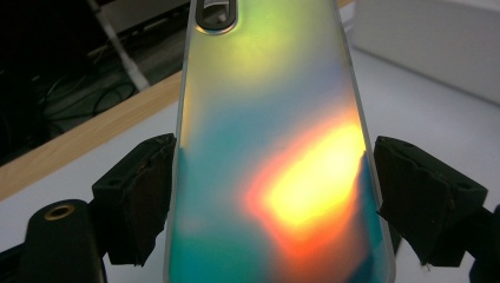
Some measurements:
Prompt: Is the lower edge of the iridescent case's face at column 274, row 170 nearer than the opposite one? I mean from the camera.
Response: Yep

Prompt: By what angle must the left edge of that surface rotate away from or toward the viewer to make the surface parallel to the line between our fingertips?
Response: Turn it toward the viewer by 7°

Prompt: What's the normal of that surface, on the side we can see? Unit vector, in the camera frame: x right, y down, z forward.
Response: [-0.13, -0.26, -0.96]

